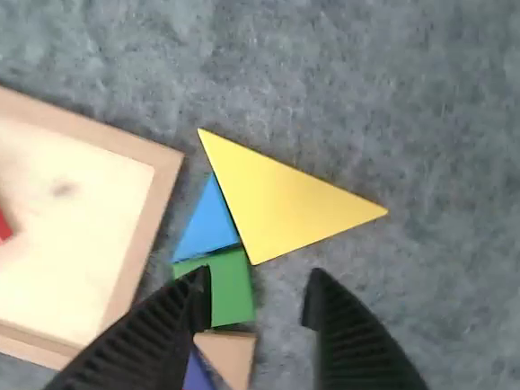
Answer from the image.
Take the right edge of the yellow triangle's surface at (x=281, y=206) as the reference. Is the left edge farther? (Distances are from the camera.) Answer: No
